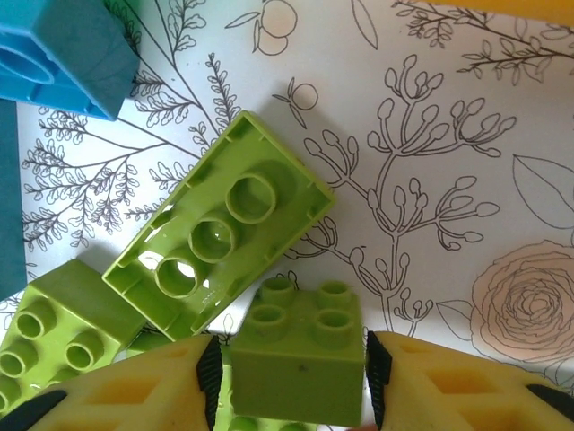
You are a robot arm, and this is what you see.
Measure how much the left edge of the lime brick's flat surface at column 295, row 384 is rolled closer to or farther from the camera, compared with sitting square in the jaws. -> farther by 8°
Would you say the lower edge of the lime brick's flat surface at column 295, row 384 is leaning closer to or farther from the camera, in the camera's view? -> farther
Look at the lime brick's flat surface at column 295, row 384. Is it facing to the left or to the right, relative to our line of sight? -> left
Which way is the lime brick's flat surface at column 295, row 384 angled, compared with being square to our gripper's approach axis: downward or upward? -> up
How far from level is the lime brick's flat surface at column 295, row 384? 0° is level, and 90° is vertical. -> 1°
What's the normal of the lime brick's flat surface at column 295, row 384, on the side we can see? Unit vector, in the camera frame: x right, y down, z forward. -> x=-0.14, y=0.26, z=-0.95
